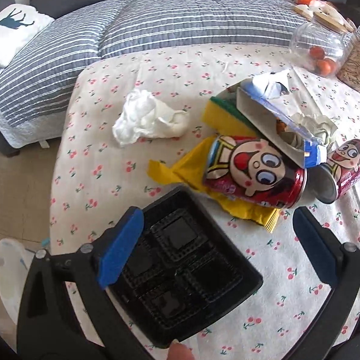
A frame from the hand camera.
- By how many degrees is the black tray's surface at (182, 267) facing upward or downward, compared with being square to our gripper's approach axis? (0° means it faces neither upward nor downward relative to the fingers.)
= upward by 45°
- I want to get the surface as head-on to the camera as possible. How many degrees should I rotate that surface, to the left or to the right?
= turn it to the right by 4°
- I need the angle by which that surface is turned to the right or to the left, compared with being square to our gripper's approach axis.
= to the right by 8°
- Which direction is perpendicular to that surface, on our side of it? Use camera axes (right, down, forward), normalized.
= x=-0.07, y=-0.38, z=-0.92
